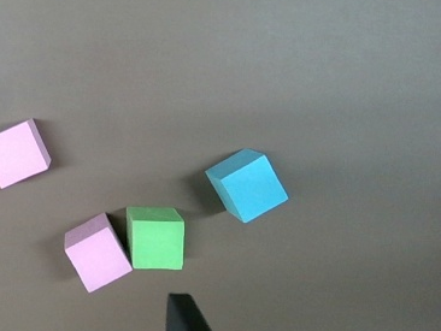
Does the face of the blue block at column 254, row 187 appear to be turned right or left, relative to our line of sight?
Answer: right
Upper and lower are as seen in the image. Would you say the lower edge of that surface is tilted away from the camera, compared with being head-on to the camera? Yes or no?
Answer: yes
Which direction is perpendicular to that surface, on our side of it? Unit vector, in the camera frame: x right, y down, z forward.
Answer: [0.29, 0.17, -0.94]
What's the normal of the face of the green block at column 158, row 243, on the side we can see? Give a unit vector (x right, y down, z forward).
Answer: [0.32, 0.16, -0.93]
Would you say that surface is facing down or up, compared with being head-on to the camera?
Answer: down
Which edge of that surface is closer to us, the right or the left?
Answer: left
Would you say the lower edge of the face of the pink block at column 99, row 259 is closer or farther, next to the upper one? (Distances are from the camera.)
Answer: farther
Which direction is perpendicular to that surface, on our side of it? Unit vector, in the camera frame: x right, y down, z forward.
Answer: [0.29, 0.17, -0.94]
